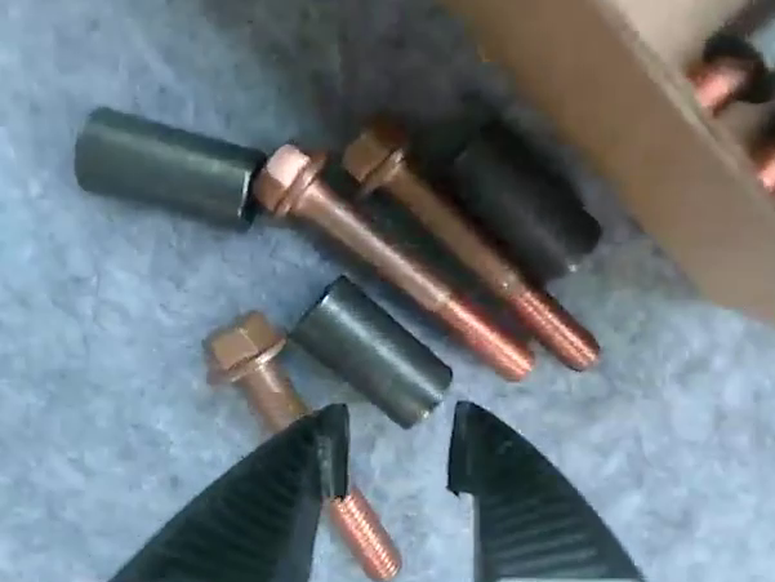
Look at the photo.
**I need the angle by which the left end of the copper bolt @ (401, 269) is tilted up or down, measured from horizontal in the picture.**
38° up

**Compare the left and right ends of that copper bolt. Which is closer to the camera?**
Left

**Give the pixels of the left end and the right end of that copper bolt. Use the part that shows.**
(266, 163) and (529, 371)

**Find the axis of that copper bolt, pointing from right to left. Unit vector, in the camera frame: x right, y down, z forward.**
[-0.78, -0.60, -0.15]

